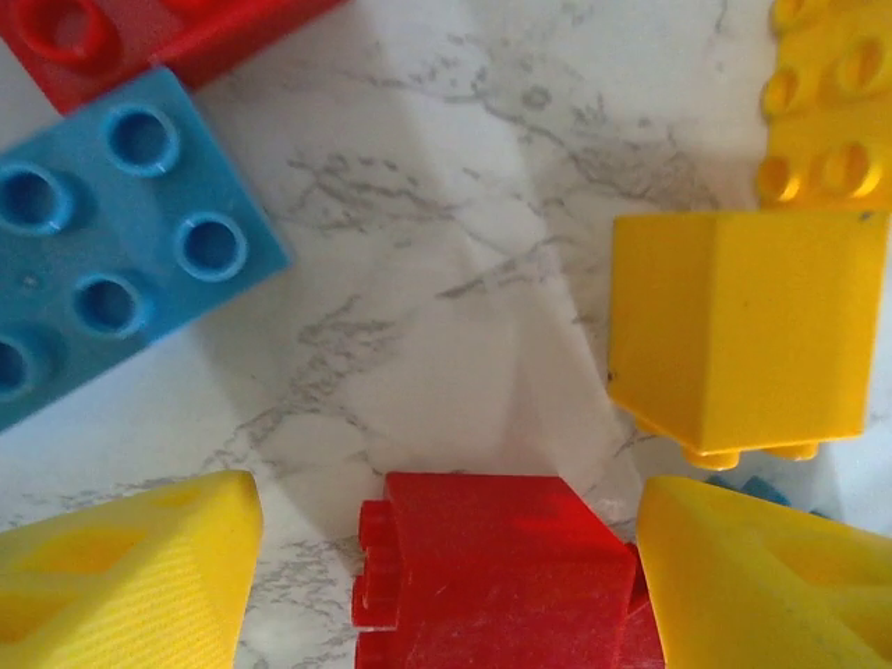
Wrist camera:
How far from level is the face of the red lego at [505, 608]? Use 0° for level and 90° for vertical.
1 degree.
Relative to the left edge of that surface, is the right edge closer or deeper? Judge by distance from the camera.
Deeper.
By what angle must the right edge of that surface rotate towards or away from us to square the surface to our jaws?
Turn it towards us by 11 degrees.
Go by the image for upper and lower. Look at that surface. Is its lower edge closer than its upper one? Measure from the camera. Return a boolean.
False
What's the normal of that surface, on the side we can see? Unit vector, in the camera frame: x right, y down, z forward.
(0.18, 0.18, -0.97)
